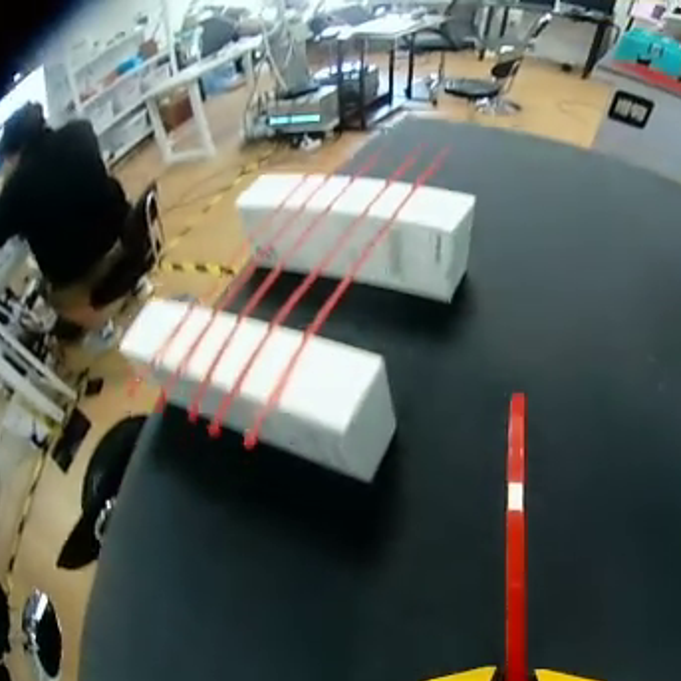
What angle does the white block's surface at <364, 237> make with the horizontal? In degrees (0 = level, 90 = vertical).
90 deg
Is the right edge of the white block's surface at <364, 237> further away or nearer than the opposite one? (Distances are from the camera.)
nearer
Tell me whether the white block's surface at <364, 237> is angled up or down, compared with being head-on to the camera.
down
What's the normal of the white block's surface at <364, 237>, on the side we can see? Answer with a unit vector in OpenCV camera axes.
(-0.43, 0.76, -0.49)
